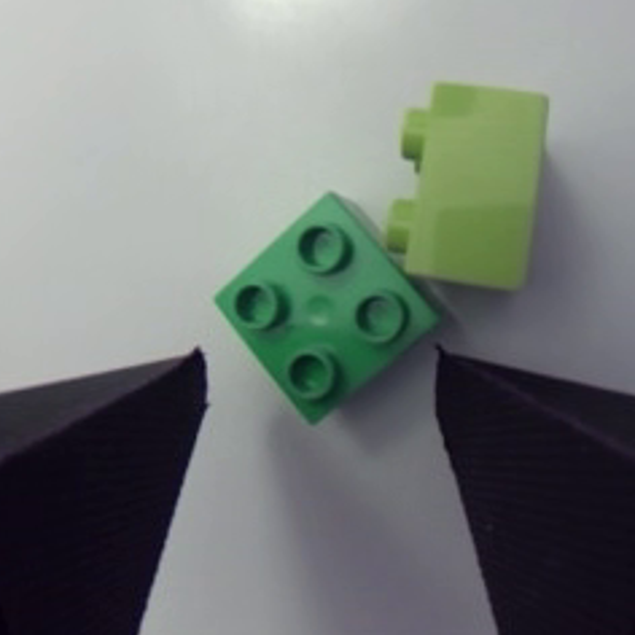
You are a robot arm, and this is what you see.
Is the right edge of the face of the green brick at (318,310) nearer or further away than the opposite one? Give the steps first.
Normal (right, down, forward): [-0.23, 0.08, -0.97]
Result: nearer

